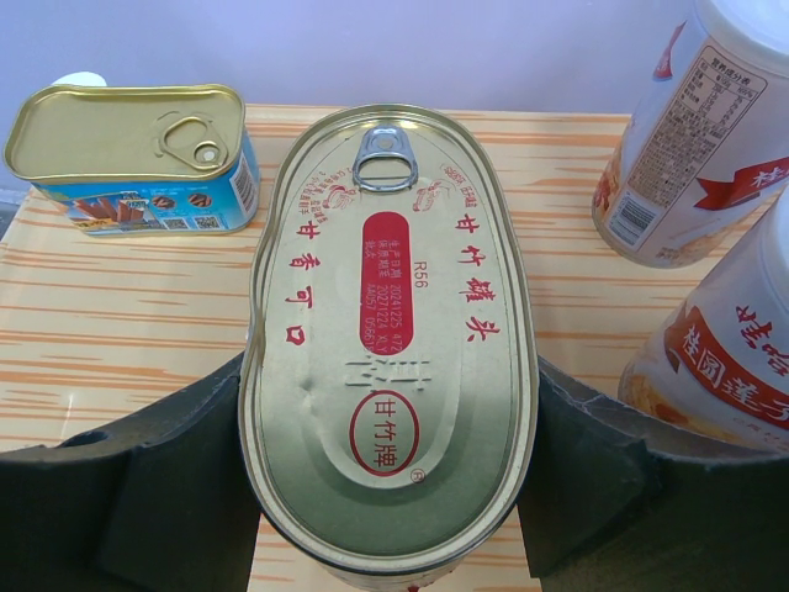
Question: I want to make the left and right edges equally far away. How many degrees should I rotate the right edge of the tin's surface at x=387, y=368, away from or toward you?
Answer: 0°

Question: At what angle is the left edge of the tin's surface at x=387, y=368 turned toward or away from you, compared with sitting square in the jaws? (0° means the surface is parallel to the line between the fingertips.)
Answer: Toward me by 1°

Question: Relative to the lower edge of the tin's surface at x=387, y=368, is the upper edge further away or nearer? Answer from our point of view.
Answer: Further away

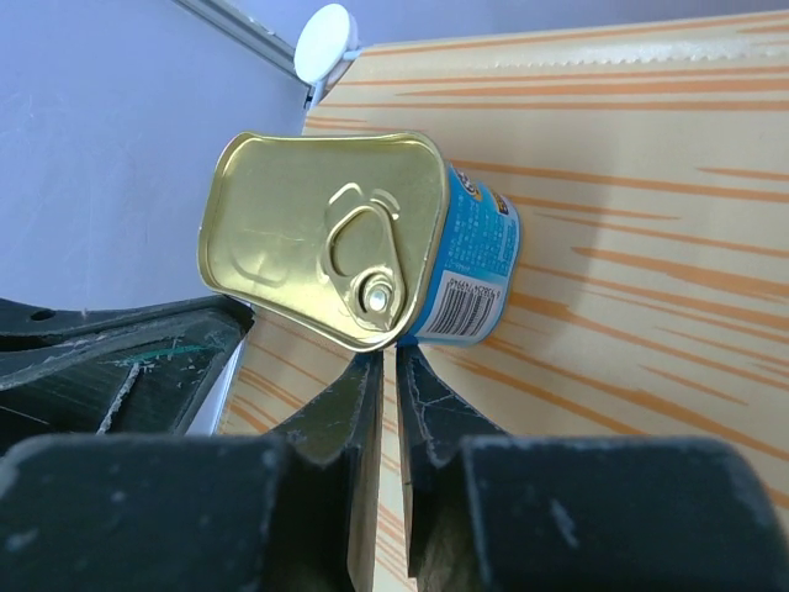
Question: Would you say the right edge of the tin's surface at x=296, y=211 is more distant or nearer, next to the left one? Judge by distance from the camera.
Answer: Nearer

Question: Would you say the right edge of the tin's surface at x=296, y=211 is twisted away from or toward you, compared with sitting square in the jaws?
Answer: Toward me

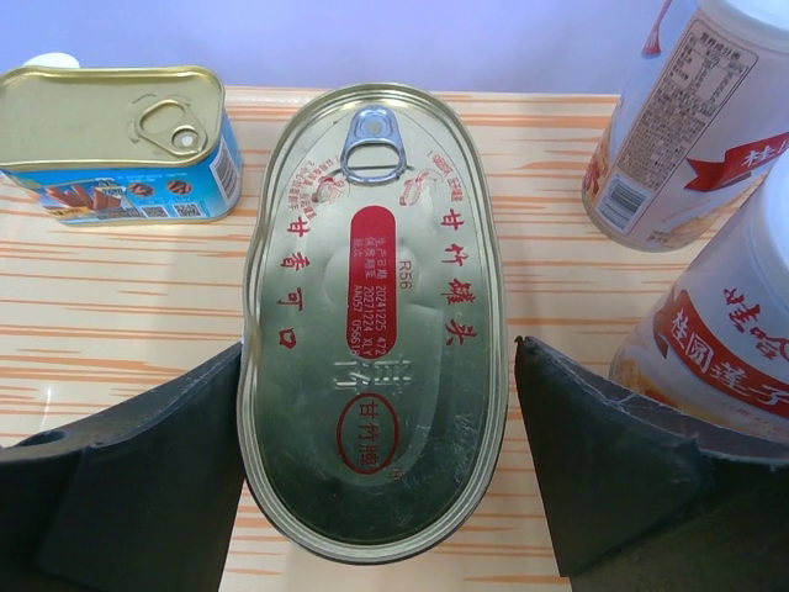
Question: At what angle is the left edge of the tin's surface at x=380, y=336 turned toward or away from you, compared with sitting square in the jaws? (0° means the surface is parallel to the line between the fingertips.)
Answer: Away from me by 3°

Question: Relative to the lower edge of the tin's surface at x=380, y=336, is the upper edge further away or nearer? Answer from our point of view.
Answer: Further away

